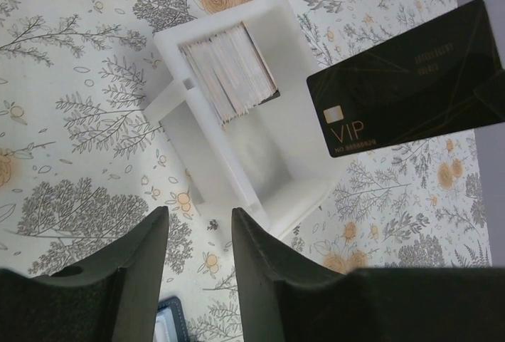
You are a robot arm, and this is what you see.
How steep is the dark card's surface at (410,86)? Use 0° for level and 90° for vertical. 79°.
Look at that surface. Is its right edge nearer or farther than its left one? Nearer.
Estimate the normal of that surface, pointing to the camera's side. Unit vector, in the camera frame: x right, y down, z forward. (-0.62, 0.30, -0.72)
